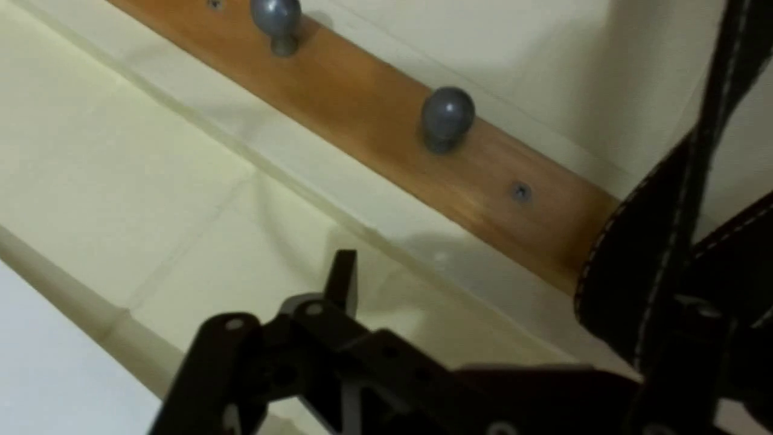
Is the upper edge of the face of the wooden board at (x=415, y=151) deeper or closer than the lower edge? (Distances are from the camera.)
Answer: deeper
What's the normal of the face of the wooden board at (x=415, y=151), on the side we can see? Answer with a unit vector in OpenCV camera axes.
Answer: (-0.05, -0.26, -0.97)
